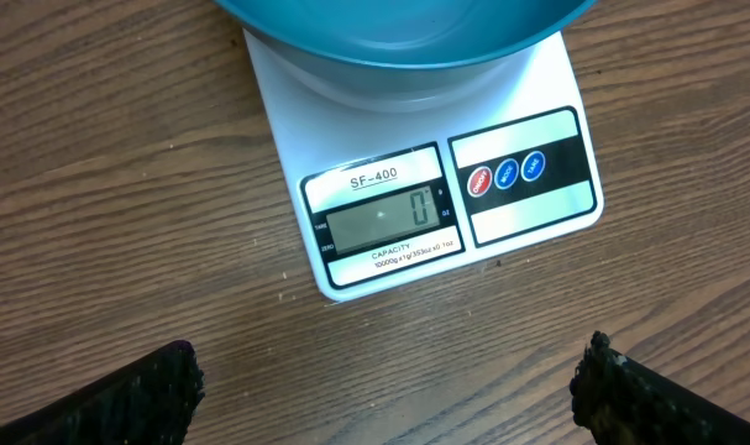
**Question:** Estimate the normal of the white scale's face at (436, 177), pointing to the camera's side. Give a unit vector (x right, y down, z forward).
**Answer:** [0.06, 0.05, -1.00]

